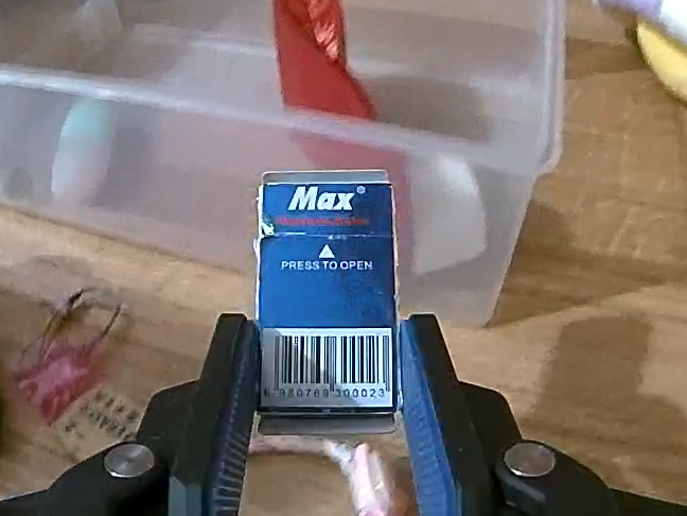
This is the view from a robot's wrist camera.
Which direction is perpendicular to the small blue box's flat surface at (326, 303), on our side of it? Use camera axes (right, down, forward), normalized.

(0.03, -0.35, -0.94)

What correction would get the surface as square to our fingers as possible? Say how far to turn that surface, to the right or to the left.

0°

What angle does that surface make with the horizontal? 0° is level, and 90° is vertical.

22°

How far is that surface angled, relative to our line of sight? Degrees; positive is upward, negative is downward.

16

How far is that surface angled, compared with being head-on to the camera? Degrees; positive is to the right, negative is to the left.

1

